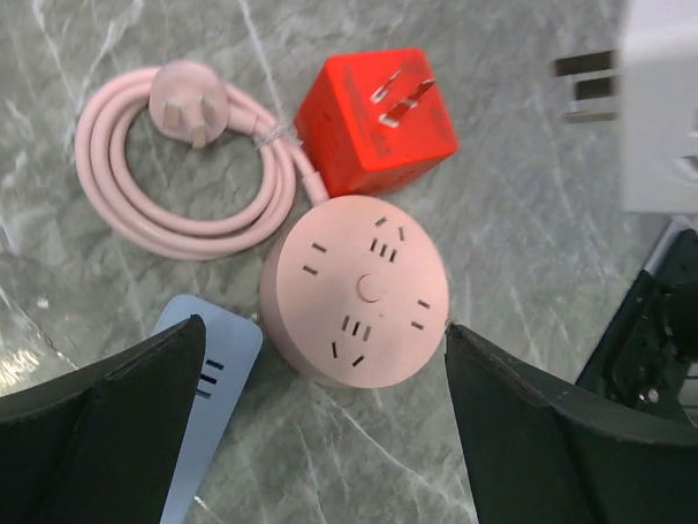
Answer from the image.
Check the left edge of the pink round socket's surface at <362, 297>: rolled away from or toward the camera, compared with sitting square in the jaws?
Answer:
toward
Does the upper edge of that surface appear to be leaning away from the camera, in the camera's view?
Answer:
yep
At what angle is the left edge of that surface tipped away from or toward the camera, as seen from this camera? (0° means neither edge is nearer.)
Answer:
toward by 28°
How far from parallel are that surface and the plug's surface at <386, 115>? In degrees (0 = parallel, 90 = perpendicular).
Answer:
4°
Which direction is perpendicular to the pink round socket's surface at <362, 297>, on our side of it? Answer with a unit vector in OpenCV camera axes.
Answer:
[0.44, -0.21, -0.87]
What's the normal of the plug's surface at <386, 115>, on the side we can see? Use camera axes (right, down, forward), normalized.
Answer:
[0.38, -0.21, -0.90]
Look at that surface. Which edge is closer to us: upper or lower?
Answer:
lower
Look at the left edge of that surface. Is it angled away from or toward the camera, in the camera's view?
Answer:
toward
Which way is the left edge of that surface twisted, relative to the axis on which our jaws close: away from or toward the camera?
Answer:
toward
